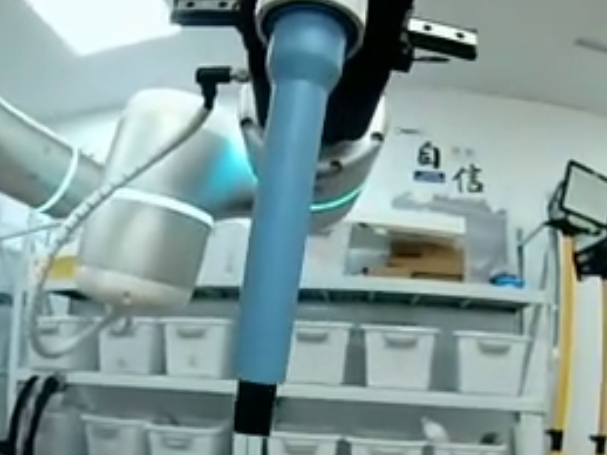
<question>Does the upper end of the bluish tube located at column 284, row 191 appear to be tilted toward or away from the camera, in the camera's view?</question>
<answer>Away</answer>
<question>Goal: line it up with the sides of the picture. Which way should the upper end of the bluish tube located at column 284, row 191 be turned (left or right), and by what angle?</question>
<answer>Turn it left by 9 deg</answer>
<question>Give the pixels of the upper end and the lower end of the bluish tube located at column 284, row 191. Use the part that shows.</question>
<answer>column 316, row 4 and column 256, row 383</answer>
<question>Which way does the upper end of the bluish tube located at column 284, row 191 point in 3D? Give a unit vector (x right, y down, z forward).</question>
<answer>x=0.13, y=-0.96, z=0.26</answer>
